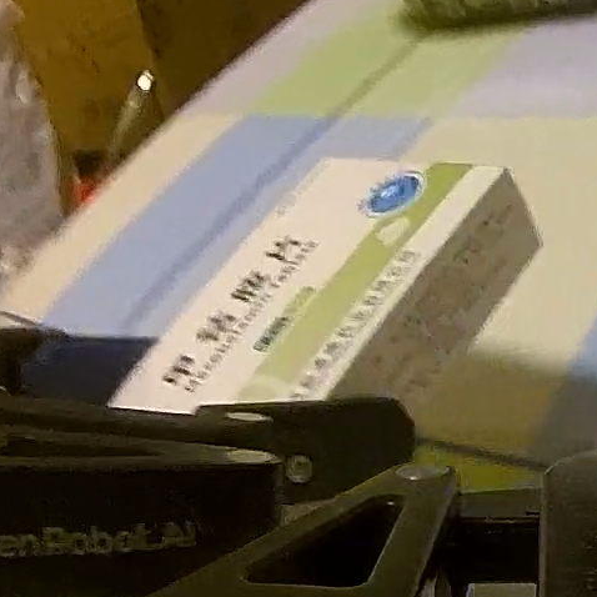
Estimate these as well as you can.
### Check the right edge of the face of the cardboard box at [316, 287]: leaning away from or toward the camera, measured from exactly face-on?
Toward the camera

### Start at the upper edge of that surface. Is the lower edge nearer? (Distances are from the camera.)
Yes

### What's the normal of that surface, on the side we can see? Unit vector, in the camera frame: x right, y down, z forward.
[-0.47, -0.72, -0.51]

